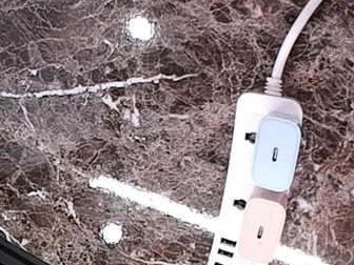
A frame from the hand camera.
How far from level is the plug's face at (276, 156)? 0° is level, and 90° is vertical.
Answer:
1 deg
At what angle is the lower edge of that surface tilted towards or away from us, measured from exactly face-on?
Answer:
9 deg away
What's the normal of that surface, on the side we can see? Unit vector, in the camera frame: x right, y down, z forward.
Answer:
(-0.34, 0.11, -0.93)
